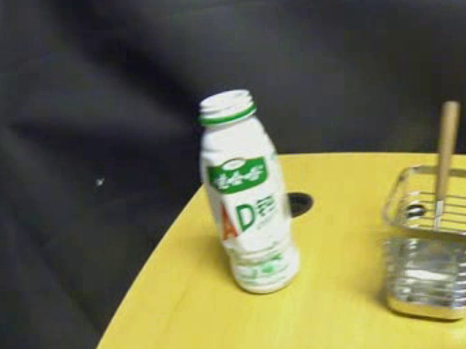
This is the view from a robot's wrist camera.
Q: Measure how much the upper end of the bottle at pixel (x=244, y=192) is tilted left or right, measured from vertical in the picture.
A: left by 14 degrees
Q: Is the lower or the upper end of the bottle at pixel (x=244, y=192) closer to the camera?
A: upper
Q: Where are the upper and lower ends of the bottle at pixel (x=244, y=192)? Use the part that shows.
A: (x=223, y=92) and (x=272, y=291)
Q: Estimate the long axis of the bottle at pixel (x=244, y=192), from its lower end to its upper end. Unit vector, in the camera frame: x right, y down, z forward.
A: x=-0.23, y=-0.93, z=-0.27
